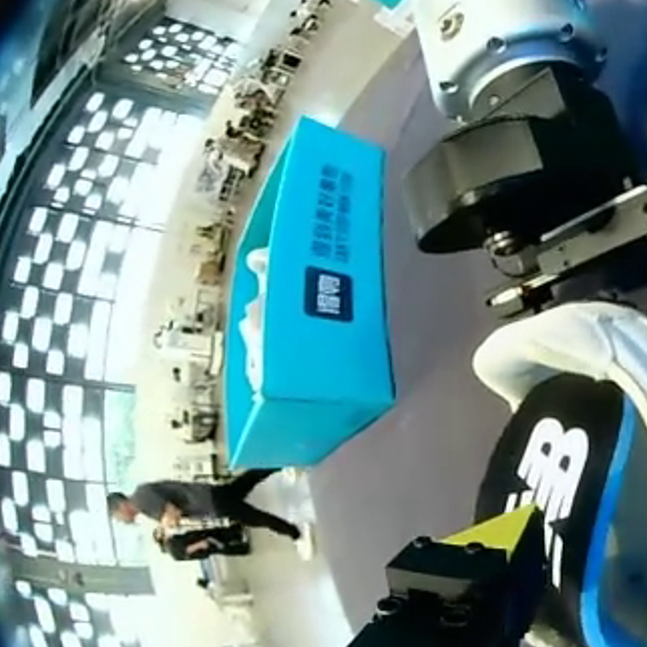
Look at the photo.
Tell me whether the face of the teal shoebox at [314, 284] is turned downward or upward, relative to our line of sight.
Upward.
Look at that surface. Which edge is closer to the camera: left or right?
The left edge.
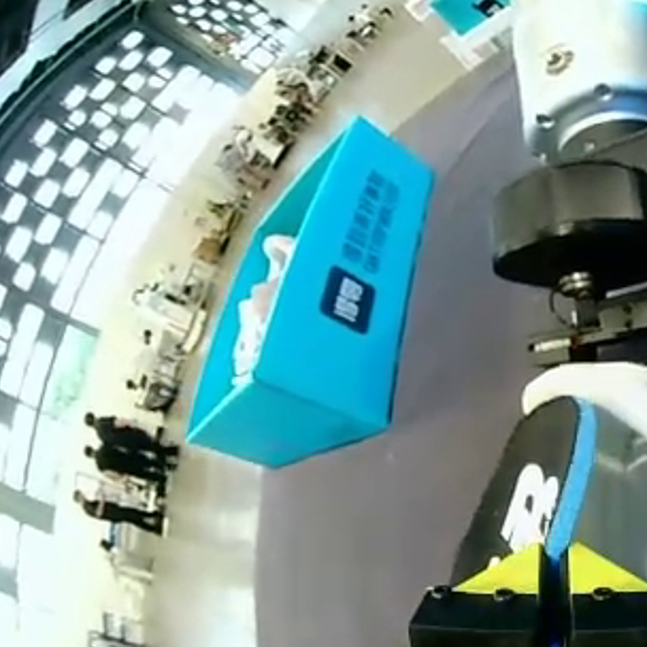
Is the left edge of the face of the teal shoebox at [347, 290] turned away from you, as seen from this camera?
No.
